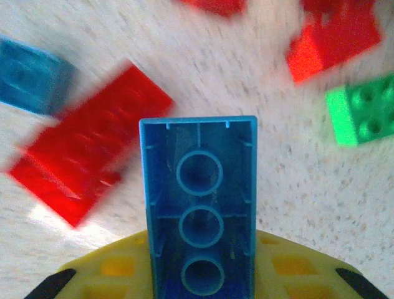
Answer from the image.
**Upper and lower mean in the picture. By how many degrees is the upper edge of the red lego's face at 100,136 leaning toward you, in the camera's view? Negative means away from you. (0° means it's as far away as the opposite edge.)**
-18

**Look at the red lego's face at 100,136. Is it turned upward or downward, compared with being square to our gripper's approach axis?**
Up.

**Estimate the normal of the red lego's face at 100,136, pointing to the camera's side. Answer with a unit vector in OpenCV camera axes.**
(0.24, -0.26, -0.94)

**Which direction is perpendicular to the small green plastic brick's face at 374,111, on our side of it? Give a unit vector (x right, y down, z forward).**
(-0.06, 0.05, -1.00)

